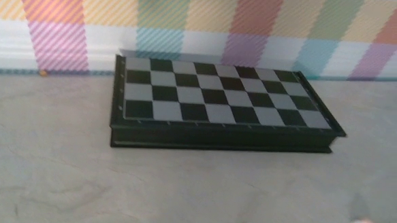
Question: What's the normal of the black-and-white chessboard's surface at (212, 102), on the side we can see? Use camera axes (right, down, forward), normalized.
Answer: x=0.21, y=-0.75, z=-0.62

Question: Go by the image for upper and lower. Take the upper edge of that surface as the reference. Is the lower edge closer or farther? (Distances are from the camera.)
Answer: closer

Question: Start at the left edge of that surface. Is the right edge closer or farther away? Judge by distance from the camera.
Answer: farther away

